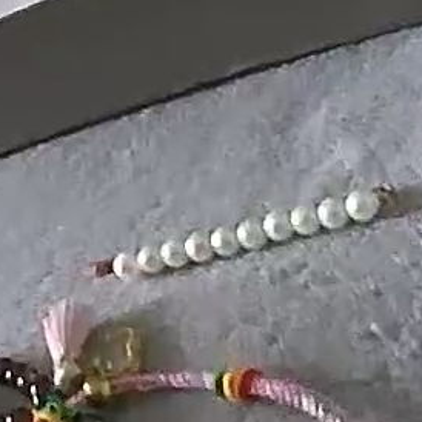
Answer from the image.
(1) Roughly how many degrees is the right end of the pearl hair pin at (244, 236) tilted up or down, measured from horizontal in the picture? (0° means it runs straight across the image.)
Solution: up by 14°
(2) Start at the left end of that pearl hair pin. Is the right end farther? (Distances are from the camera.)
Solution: no
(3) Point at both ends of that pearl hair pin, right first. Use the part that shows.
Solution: (396, 199) and (92, 276)
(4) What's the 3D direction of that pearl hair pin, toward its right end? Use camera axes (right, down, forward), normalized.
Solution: [0.87, -0.23, -0.43]
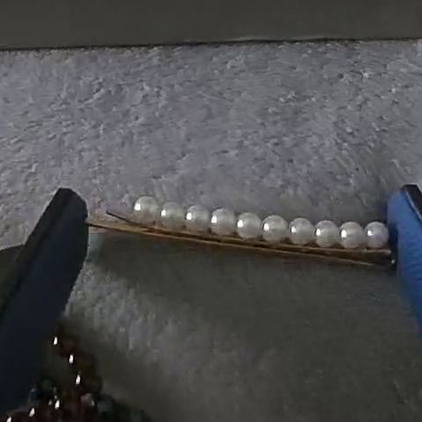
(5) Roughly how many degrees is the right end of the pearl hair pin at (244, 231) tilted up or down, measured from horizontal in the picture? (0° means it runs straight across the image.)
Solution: down by 8°
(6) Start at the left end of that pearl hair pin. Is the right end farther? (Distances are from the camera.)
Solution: no
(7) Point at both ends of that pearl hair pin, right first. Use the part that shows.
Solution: (396, 248) and (94, 204)
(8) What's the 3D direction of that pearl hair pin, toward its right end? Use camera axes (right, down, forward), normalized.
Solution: [0.96, 0.15, -0.24]
